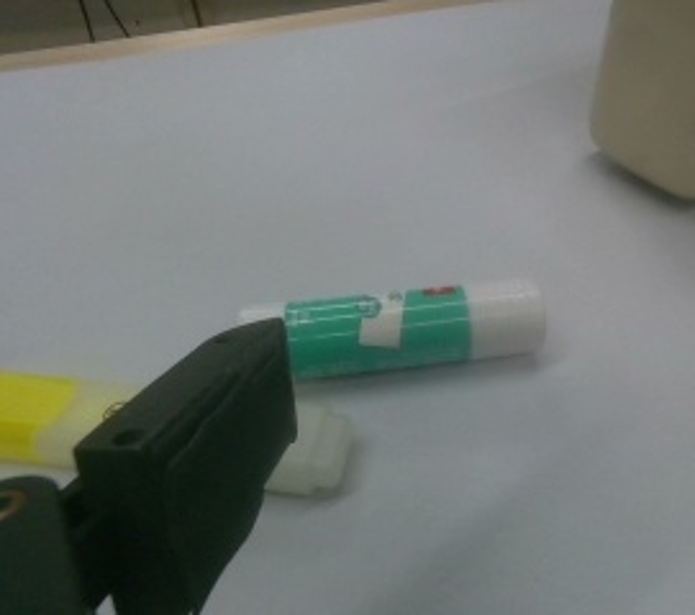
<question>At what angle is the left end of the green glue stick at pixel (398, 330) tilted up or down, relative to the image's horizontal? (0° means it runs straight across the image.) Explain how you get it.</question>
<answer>Ends: left (242, 345); right (544, 315)
Result: 6° down</answer>
